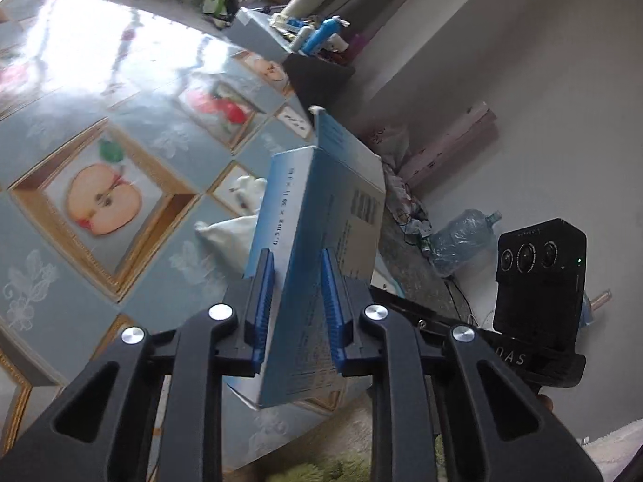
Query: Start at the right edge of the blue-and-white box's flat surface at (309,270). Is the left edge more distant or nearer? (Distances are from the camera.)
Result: nearer
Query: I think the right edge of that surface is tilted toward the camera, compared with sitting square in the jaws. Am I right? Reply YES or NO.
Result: NO
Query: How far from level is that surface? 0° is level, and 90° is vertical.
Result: 26°
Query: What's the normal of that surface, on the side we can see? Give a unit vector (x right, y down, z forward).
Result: x=0.75, y=-0.02, z=-0.67
